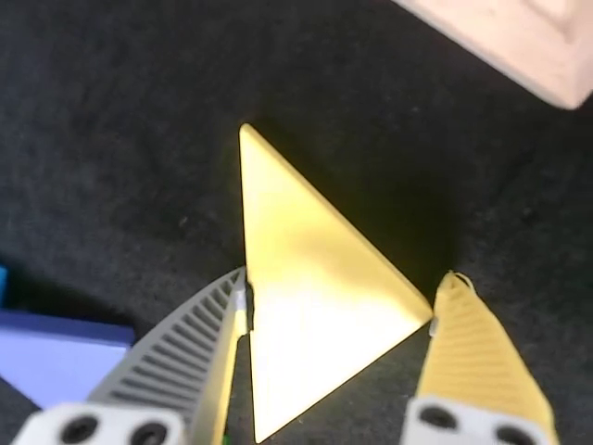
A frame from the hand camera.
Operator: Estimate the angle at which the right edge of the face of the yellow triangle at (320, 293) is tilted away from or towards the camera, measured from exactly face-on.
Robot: Towards by 6 degrees
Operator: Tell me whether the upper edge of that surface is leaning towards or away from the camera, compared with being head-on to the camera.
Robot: Towards
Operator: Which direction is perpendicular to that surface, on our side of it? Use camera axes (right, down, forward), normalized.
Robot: [-0.14, 0.36, -0.92]
